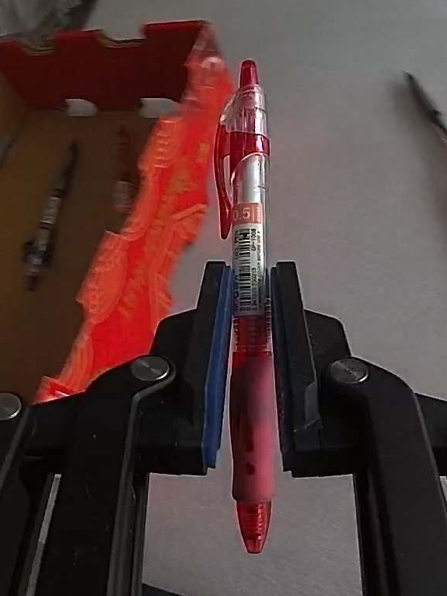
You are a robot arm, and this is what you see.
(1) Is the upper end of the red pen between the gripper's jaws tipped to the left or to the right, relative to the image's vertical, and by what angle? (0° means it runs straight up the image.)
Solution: 3° to the left.
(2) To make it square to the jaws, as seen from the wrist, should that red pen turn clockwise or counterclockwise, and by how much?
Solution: Turn it 4° clockwise.
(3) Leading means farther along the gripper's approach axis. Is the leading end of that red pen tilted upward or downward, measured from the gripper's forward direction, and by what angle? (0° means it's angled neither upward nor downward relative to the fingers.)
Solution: 51° upward.
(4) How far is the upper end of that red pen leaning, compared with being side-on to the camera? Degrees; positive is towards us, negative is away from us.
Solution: -7
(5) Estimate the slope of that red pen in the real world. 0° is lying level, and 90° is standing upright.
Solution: 15°.
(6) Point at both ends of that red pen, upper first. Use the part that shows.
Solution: (x=239, y=61) and (x=262, y=553)
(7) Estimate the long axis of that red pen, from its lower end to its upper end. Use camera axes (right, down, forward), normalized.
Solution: x=-0.03, y=-0.99, z=0.12
